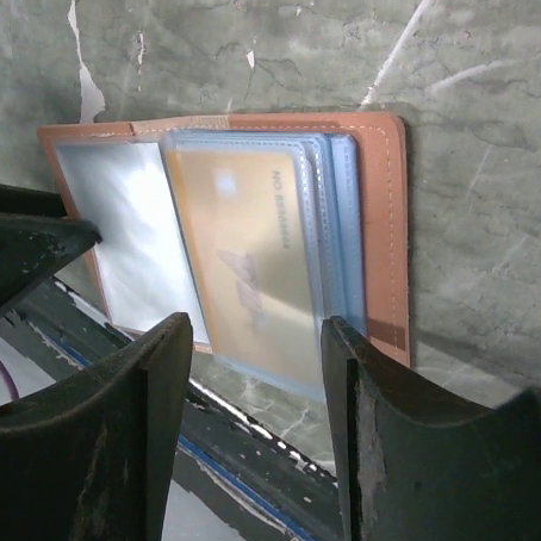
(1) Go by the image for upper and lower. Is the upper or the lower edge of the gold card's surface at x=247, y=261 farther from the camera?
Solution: Lower.
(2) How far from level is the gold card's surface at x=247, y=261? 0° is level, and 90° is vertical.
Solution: 1°.
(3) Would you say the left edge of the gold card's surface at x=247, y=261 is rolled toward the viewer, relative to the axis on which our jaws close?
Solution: No.
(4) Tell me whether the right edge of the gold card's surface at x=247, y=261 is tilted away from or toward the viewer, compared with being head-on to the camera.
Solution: Toward.
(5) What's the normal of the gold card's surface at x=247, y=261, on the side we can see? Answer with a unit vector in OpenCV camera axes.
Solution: (-0.57, 0.44, -0.69)
